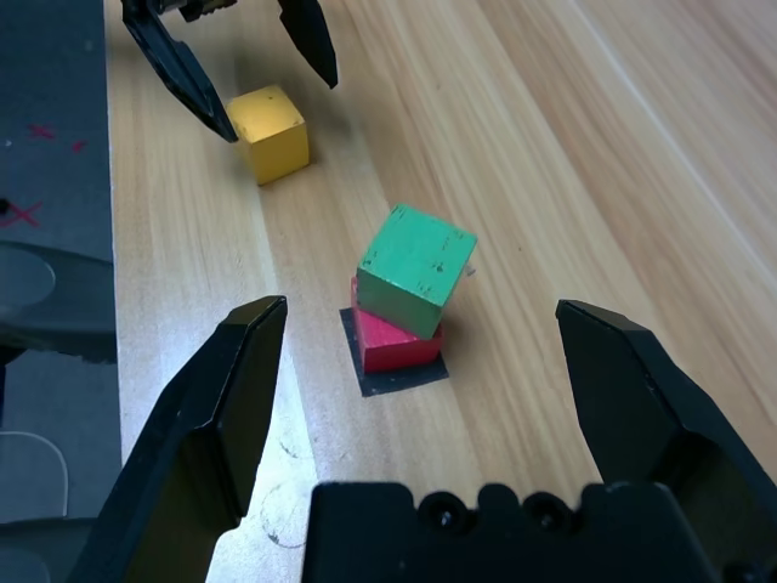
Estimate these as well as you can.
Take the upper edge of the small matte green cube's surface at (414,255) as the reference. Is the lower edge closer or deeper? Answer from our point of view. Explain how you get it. Normal (right, down, forward): [0.02, -0.46, -0.89]
Result: Closer.
